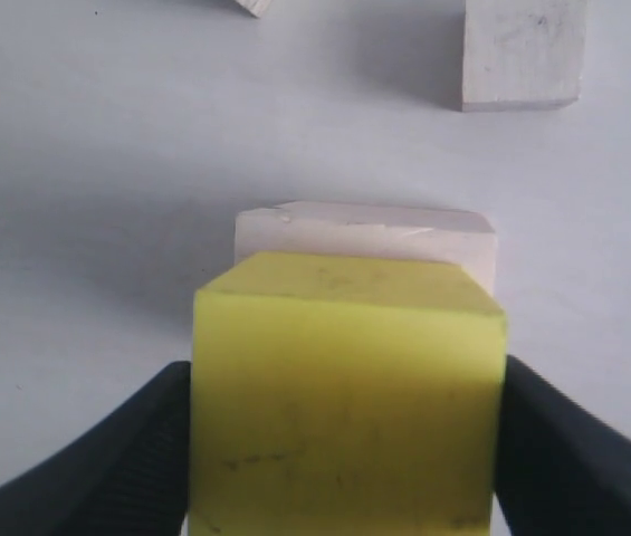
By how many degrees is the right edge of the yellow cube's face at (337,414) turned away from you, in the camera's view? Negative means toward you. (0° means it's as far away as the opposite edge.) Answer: -3
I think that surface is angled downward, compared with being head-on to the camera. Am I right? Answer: Yes
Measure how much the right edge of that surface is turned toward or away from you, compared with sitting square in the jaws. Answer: 4 degrees toward
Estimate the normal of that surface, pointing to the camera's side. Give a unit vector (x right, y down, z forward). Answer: (-0.09, 0.09, -0.99)
